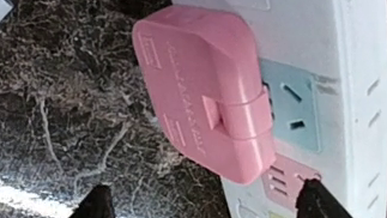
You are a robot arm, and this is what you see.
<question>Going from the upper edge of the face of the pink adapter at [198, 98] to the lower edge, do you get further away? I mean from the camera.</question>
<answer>Yep.</answer>
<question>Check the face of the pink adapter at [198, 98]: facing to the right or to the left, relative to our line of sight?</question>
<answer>Left.</answer>
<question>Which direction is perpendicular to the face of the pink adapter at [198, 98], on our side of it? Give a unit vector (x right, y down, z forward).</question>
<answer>[-0.68, 0.52, -0.51]</answer>
